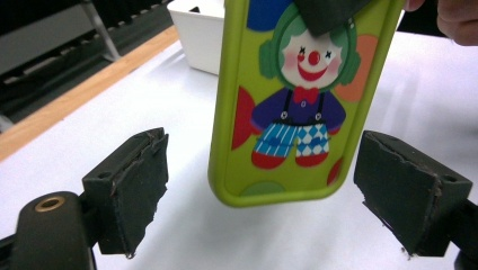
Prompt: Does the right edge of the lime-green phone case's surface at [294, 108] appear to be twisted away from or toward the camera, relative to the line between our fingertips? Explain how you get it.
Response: Normal (right, down, forward): (0.26, 0.40, -0.88)
Line between the fingertips: (1.00, 0.00, 0.00)
Result: Away from the camera.

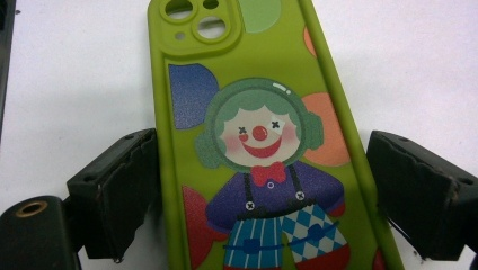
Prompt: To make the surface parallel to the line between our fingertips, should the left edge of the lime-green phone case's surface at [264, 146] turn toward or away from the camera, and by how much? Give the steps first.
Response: Normal (right, down, forward): (0.00, -0.29, -0.96)
Line between the fingertips: (1.00, 0.00, 0.00)
Result: 0°.

